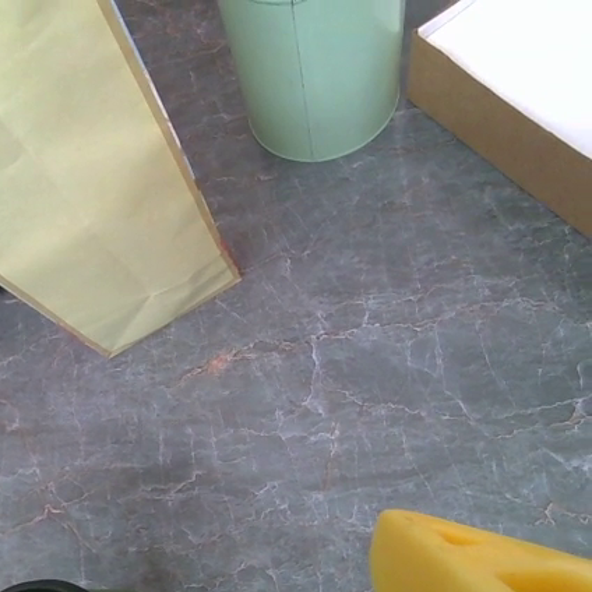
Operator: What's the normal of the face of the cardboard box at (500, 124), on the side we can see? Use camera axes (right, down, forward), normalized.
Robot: x=-0.80, y=0.58, z=-0.15
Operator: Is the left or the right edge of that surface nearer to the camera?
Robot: Right.
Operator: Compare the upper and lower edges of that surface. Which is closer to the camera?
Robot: Upper.
